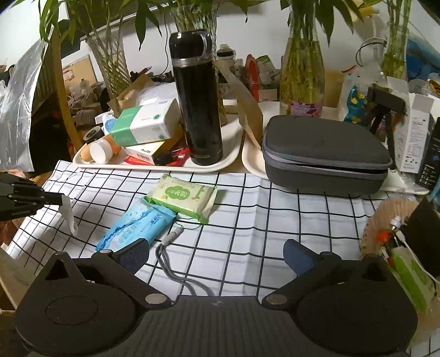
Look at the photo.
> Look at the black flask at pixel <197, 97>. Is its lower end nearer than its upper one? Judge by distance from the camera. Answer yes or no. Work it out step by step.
Ends: lower <208, 165>; upper <186, 30>
Axis, upper to lower (right, down, forward): (0.08, 0.70, 0.71)
Result: no
